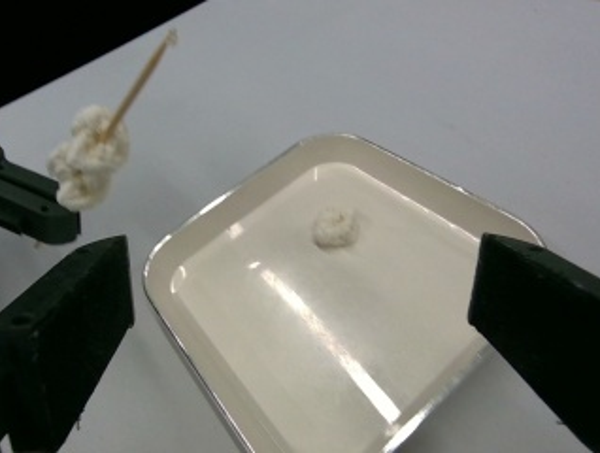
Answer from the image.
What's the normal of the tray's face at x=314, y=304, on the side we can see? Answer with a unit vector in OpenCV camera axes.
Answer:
(-0.19, -0.64, -0.75)
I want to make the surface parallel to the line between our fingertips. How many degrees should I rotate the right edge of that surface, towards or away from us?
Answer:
Turn it 15 degrees away from us.
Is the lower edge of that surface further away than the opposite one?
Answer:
No.
